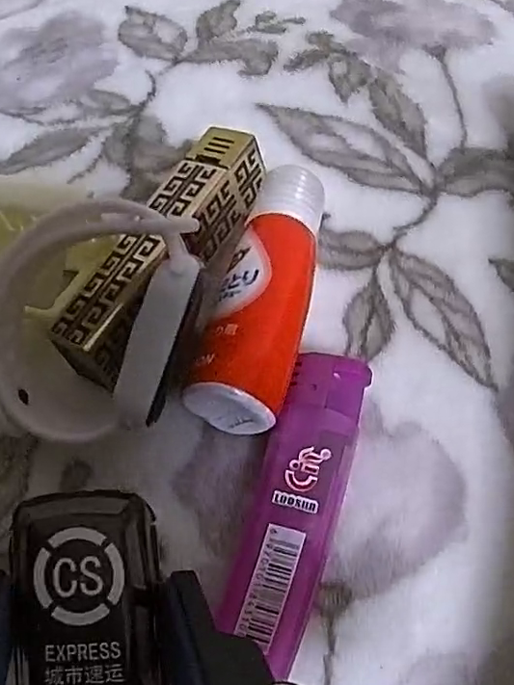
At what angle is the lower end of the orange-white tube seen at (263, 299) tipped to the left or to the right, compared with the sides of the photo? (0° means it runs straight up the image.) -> to the left by 17°
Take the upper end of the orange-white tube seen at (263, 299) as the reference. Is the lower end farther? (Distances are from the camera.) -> no
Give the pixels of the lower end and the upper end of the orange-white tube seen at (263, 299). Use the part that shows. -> (221, 431) and (301, 166)
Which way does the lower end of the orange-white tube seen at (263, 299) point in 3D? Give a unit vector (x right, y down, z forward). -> (-0.26, 0.81, -0.53)
